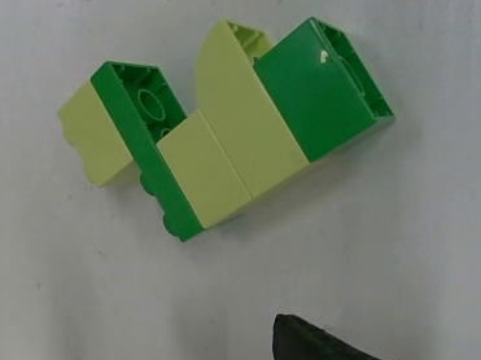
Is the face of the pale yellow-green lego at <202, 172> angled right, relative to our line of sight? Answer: No.
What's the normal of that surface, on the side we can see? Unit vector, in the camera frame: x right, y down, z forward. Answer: x=-0.40, y=0.12, z=-0.91
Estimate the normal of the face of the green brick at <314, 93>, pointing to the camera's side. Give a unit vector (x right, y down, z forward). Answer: x=-0.38, y=0.12, z=-0.91
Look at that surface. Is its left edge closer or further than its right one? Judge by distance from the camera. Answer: Further.
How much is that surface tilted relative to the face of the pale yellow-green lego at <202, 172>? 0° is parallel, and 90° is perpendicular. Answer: 1°.
